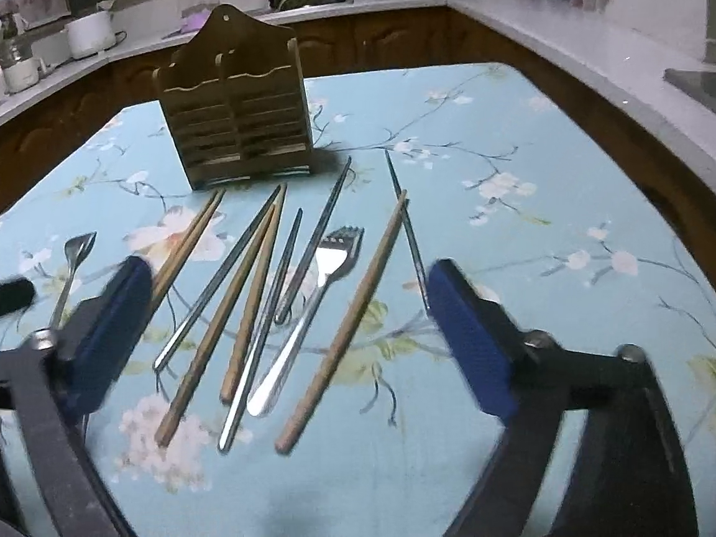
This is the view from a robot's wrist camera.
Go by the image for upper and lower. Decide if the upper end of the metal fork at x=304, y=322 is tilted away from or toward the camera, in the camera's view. Away
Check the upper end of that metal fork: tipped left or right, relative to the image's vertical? Right
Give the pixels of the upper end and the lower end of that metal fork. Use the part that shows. x=351, y=224 and x=254, y=416
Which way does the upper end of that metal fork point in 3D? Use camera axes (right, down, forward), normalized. (0.27, -0.70, 0.66)
